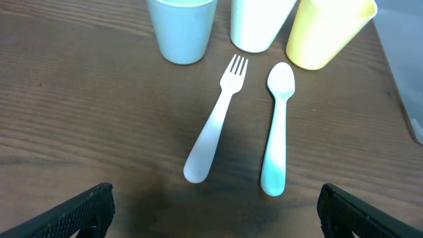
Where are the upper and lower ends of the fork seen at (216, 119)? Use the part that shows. (241, 56) and (190, 182)
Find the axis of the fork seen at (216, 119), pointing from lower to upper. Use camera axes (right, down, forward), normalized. (0.33, -0.78, 0.53)
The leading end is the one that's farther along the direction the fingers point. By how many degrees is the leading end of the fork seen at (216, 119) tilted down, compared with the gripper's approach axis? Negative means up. -30
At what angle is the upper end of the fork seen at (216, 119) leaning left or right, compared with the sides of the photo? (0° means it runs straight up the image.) 22 degrees right
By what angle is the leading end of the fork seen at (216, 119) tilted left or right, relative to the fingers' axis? 21 degrees right
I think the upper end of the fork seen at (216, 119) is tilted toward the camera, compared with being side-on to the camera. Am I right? no
